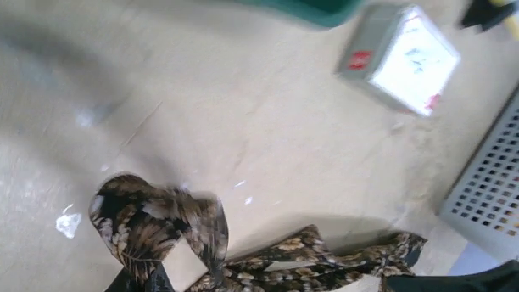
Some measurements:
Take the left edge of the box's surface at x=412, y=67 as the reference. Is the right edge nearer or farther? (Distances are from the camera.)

farther

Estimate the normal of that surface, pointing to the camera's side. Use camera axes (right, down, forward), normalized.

[0.67, 0.32, -0.68]

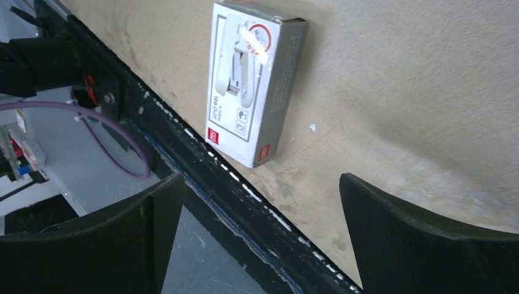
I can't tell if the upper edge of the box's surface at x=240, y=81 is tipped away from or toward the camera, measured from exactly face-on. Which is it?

toward

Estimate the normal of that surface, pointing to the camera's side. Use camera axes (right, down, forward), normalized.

[-0.57, 0.38, -0.73]

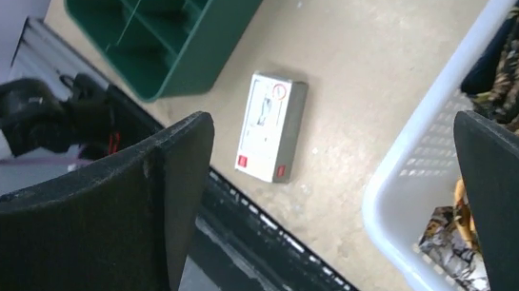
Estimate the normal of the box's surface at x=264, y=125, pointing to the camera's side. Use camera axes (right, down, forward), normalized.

[-0.60, 0.09, -0.80]

